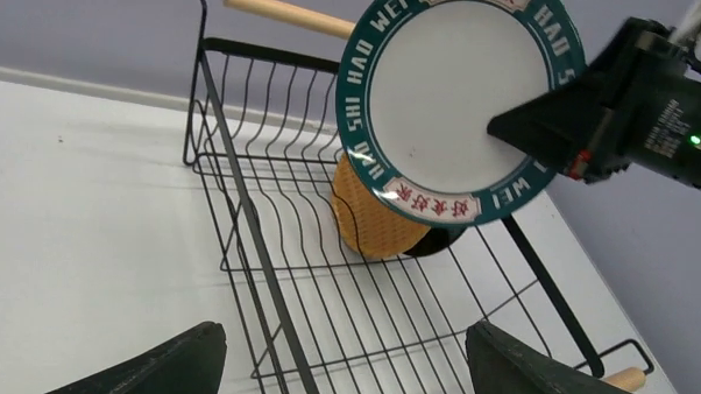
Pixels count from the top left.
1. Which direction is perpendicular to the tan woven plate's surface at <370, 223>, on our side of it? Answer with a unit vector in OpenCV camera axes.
x=-0.72, y=-0.10, z=-0.69
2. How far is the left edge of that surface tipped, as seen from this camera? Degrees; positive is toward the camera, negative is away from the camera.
-44
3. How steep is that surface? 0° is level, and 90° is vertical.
79 degrees.
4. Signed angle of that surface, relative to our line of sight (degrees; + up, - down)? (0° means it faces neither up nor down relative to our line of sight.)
5
